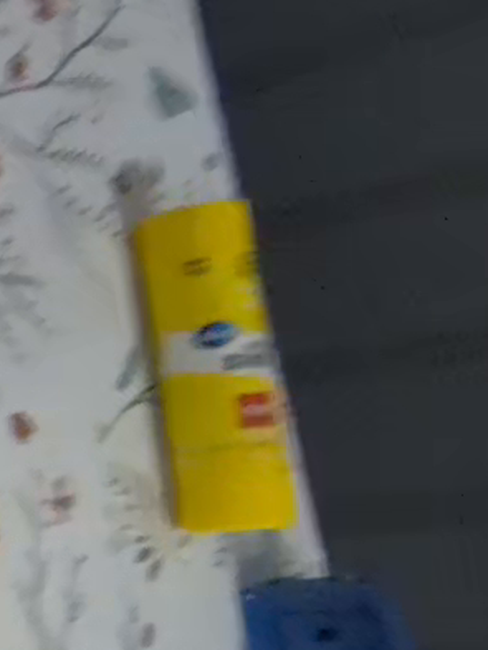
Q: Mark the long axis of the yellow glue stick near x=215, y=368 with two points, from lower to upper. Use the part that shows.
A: x=245, y=531 and x=185, y=208
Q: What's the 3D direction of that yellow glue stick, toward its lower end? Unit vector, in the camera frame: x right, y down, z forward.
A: x=0.17, y=0.98, z=-0.10
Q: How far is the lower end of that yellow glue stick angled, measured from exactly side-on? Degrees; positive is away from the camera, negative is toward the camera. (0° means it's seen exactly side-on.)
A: -5
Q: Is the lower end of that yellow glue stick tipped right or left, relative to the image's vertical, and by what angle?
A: Right by 11°
